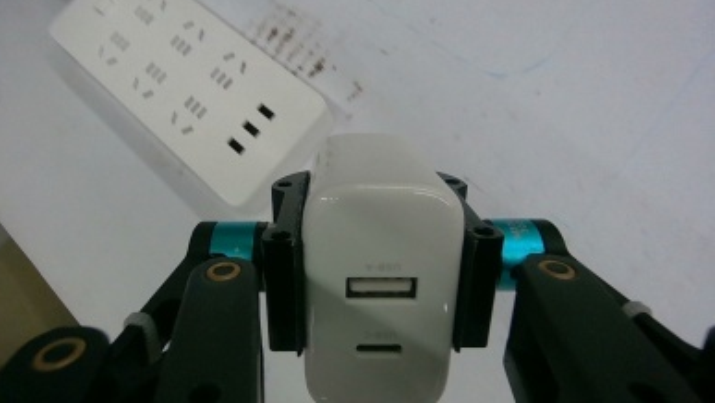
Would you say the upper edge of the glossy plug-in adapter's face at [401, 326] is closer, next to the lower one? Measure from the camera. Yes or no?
yes
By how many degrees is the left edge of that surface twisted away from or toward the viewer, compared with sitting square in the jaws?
2° away
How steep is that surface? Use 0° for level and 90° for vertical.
32°
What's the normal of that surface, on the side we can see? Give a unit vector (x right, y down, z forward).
(0.06, 0.34, -0.94)
